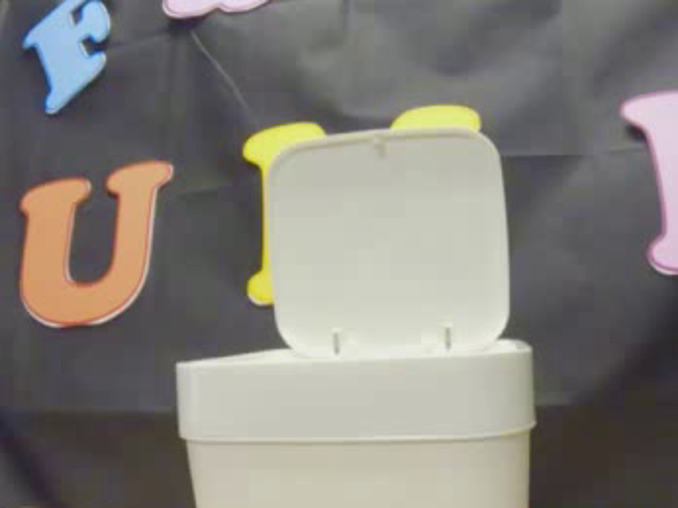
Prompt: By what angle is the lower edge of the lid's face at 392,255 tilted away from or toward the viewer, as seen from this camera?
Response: 4 degrees toward

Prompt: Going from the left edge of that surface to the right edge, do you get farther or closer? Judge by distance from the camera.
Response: closer

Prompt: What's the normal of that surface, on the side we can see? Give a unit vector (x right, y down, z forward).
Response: x=-0.29, y=-0.08, z=-0.96

